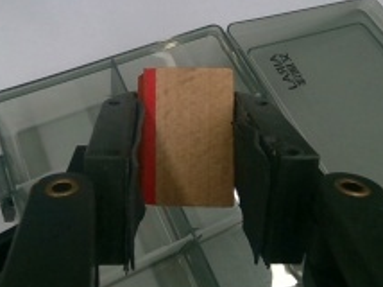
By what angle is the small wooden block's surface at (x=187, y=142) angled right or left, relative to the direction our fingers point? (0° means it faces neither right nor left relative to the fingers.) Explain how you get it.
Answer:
Normal (right, down, forward): [0.13, 0.10, -0.99]
Fingers: [-0.10, -0.41, 0.90]
Result: 1° right
